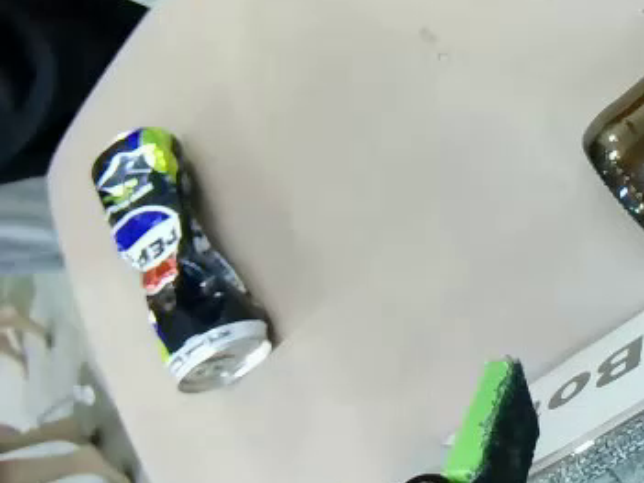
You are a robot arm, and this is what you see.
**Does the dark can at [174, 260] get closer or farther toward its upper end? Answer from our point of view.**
farther

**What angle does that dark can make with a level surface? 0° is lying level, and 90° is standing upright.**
4 degrees

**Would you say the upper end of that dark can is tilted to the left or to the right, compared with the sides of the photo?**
to the left

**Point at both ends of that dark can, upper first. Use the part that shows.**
[122, 135] and [236, 380]

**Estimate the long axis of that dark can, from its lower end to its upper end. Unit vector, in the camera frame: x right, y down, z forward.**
[-0.49, -0.82, 0.31]

